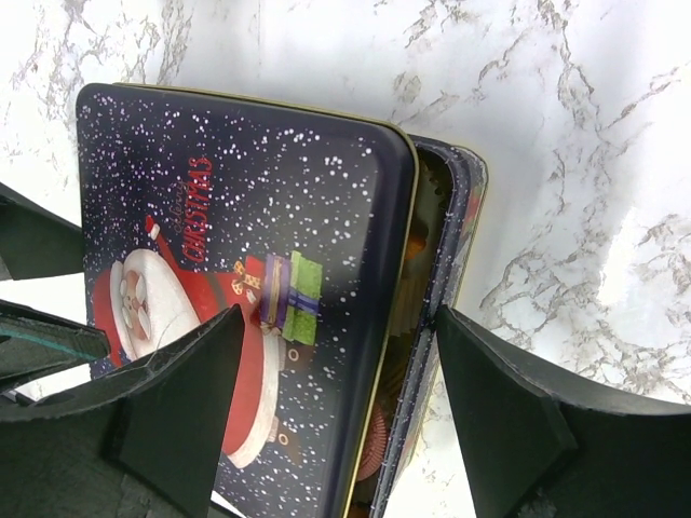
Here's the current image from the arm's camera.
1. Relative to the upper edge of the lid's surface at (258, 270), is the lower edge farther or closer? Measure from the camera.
Farther
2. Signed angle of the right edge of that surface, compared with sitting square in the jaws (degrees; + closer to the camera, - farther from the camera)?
32
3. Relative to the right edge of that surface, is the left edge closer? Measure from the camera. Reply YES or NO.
NO
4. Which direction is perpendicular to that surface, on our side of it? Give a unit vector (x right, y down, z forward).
[-0.52, 0.17, -0.84]
